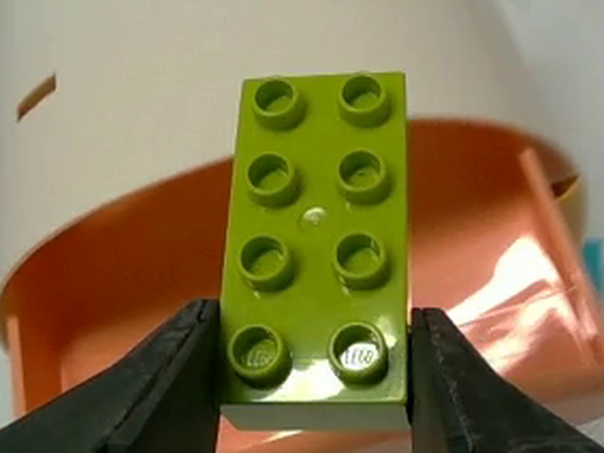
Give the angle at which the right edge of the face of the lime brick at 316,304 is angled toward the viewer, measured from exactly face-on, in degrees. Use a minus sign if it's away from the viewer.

7

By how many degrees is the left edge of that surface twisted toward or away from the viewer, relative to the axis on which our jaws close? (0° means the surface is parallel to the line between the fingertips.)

Away from the viewer by 4 degrees

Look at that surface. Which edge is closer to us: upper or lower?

The lower edge

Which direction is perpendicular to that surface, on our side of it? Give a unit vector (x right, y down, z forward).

[-0.13, -0.46, -0.88]

